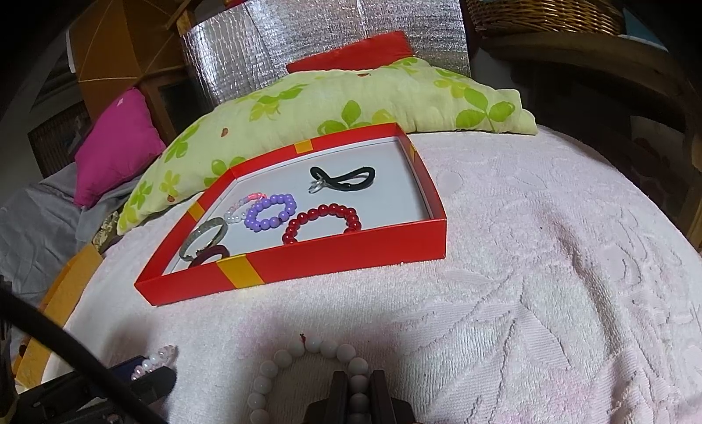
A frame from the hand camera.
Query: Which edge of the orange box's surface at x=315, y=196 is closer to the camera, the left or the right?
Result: the right edge
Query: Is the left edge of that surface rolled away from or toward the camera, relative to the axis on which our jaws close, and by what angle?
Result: 12 deg away from the camera
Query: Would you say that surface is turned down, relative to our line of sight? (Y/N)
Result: N
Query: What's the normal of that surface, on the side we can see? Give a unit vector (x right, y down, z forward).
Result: [-0.21, -0.84, -0.50]
